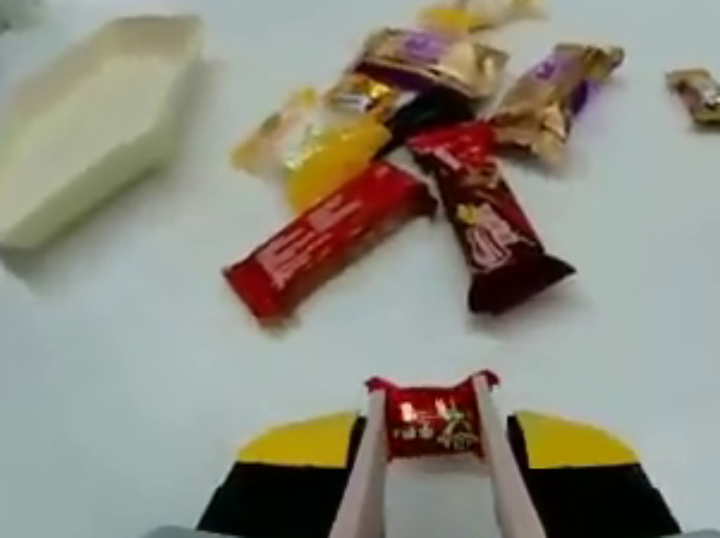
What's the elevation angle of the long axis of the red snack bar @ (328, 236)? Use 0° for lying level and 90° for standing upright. 2 degrees.
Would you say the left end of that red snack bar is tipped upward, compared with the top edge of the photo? Nope.
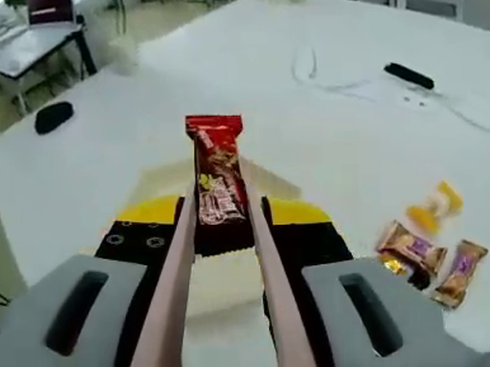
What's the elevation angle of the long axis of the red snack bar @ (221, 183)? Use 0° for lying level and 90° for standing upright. 6 degrees.
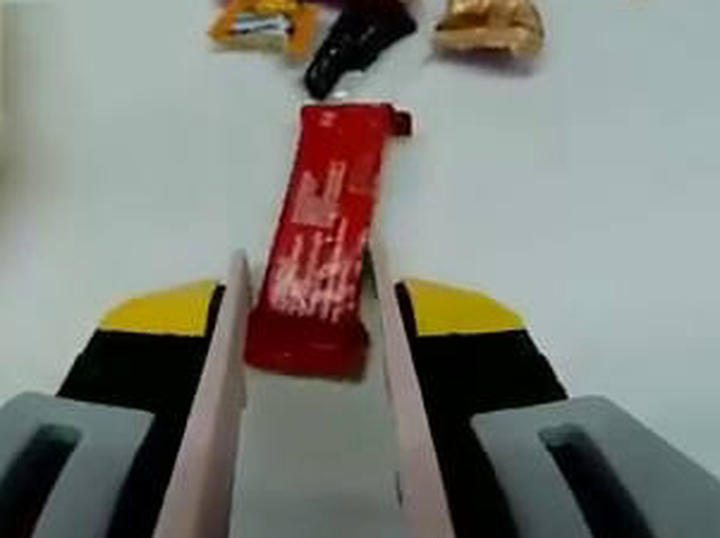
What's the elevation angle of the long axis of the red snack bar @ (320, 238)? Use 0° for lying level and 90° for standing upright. 4 degrees.
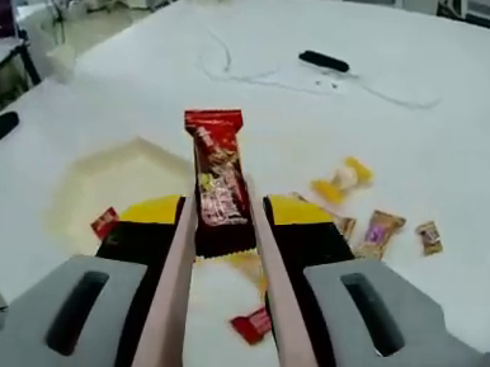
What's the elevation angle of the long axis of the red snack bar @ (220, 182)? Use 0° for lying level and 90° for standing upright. 5 degrees.
